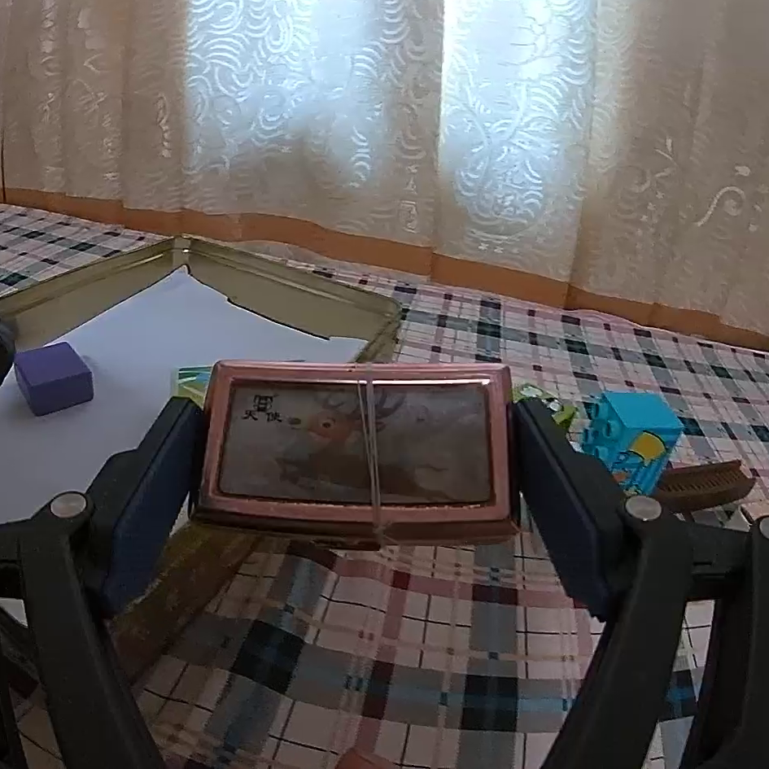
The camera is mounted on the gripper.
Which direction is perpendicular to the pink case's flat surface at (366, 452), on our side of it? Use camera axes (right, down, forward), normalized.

(-0.03, -0.42, -0.91)

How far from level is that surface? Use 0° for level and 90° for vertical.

34°.

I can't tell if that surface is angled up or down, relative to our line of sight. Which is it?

Up.

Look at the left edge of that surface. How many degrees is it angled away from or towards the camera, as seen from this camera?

Away by 3°.

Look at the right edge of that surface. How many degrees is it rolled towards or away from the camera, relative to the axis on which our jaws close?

Towards by 5°.

